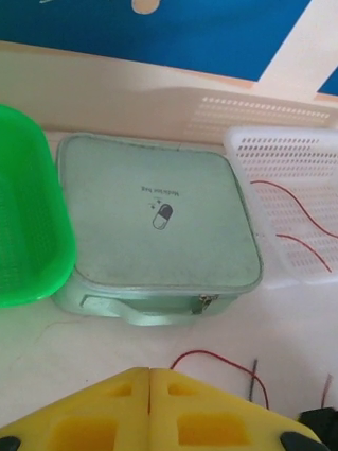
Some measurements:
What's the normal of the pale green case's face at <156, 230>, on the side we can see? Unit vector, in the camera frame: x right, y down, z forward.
x=0.37, y=-0.52, z=-0.77
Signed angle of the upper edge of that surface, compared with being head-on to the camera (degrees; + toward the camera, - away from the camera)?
-33
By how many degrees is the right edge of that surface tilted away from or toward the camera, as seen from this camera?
away from the camera by 23 degrees
